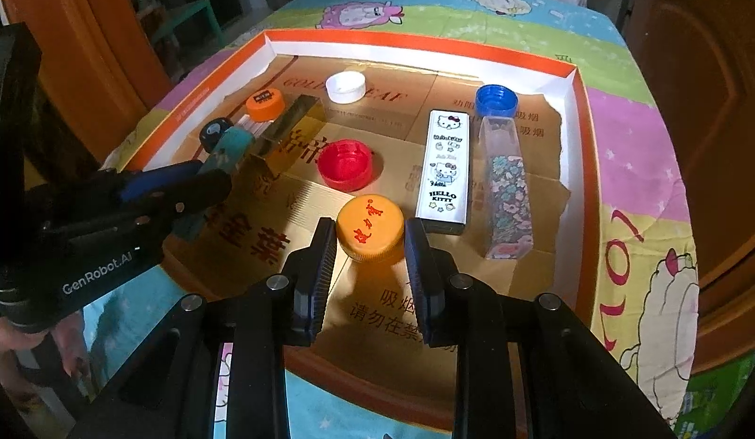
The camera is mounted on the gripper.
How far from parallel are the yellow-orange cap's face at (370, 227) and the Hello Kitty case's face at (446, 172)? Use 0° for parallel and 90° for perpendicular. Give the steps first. Normal (right, down, forward): x=-0.02, y=-0.41, z=-0.91
Other normal: x=-0.13, y=-0.44, z=-0.89
Result: 7 degrees.
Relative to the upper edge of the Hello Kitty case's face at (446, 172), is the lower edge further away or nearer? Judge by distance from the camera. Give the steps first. Normal (right, down, forward): x=-0.13, y=-0.44, z=-0.89
Result: Nearer.
